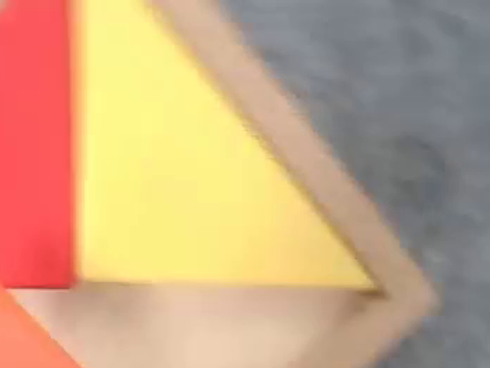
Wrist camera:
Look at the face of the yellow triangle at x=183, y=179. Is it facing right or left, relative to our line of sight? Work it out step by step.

Normal (right, down, forward): x=0.42, y=0.02, z=-0.91
Result: right

